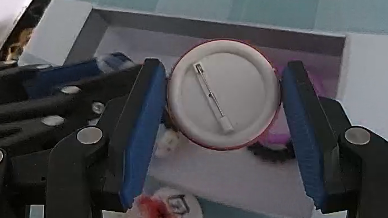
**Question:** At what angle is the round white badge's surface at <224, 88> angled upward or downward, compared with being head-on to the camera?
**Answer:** 10 degrees up

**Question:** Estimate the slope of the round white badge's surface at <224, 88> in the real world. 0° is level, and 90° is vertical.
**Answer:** 18 degrees

